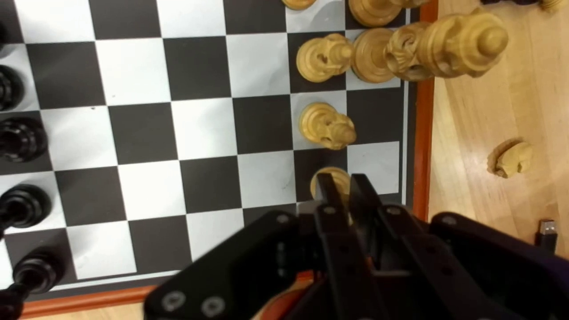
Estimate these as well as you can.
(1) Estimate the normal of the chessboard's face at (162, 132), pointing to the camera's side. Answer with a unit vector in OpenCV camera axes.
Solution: [0.14, 0.21, -0.97]
